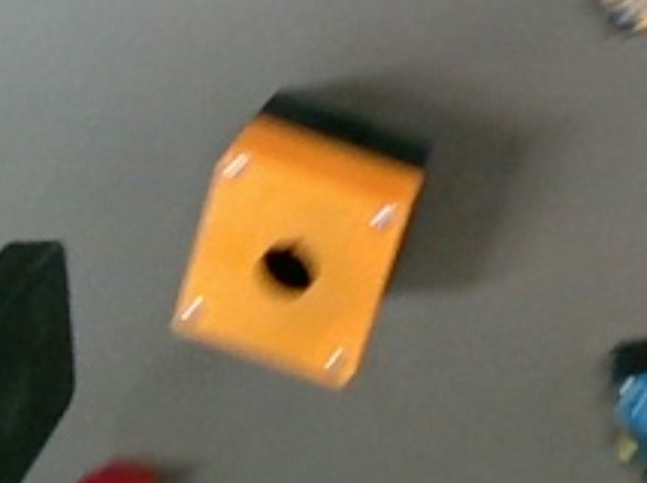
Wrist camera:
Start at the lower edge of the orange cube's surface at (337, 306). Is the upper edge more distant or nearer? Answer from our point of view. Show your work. Normal (right, down, forward): x=-0.24, y=0.46, z=-0.86
Result: nearer
